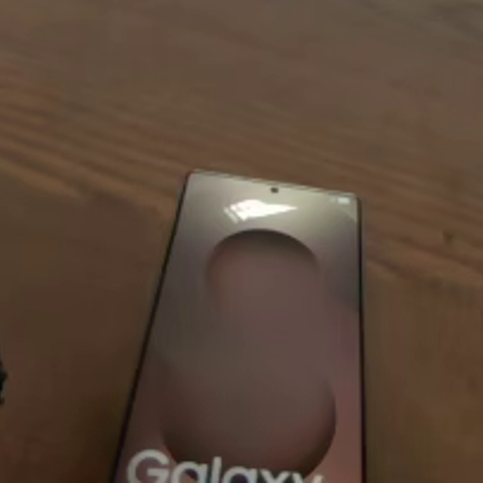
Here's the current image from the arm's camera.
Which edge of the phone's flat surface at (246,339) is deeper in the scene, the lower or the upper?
upper
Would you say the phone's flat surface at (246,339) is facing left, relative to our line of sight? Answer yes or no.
no
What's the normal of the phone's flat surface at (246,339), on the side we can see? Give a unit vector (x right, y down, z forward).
[0.13, -0.66, -0.74]
